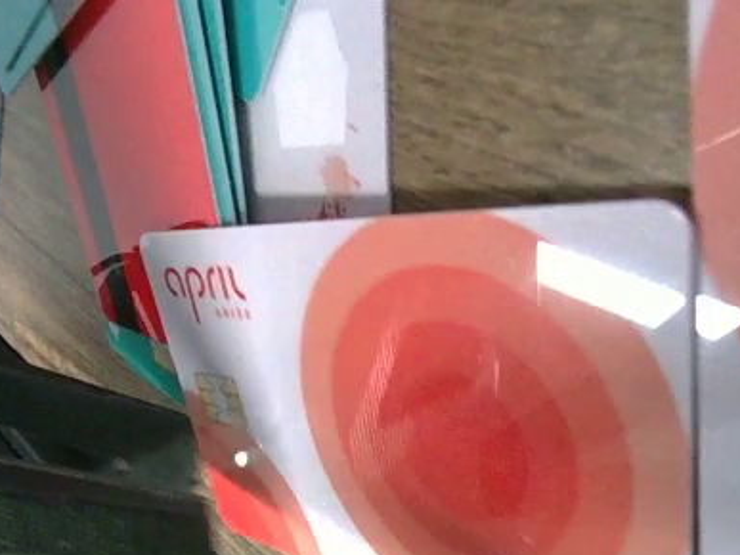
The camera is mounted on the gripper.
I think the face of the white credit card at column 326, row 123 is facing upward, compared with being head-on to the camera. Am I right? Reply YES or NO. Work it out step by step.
Normal (right, down, forward): [-0.71, 0.26, -0.65]
Result: NO

